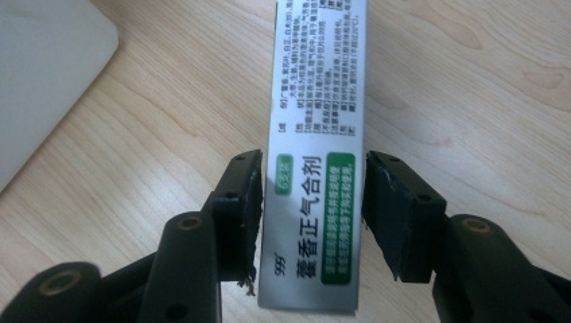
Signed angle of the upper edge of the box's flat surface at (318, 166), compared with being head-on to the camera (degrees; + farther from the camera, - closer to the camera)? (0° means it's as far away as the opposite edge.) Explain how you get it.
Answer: Normal (right, down, forward): [-0.06, -0.08, -1.00]
Result: 4
